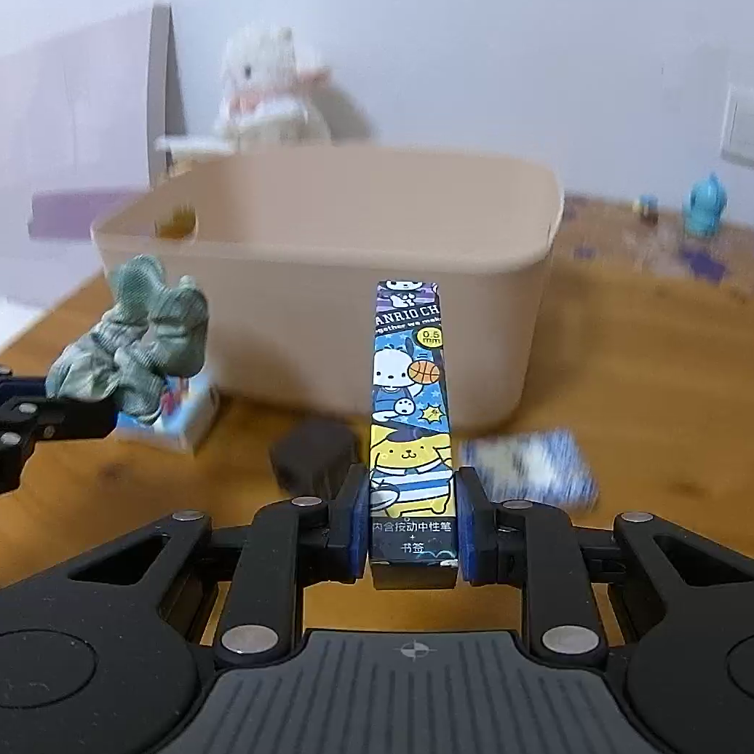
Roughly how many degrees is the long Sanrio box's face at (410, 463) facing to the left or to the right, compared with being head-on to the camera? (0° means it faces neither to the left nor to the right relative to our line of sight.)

To the left by 2°

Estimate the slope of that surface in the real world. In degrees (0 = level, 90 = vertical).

5°

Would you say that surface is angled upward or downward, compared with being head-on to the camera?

Upward

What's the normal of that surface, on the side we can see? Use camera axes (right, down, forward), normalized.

(-0.06, -0.72, -0.69)

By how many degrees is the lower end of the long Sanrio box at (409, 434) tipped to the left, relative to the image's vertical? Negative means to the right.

-1

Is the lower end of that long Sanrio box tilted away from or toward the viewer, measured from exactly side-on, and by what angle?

Toward the viewer by 44°

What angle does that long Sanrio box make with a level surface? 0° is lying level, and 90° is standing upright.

5°

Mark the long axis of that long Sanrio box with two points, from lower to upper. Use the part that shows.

(413, 588) and (406, 280)

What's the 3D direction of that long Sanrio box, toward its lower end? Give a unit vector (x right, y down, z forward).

(-0.03, 0.70, -0.72)

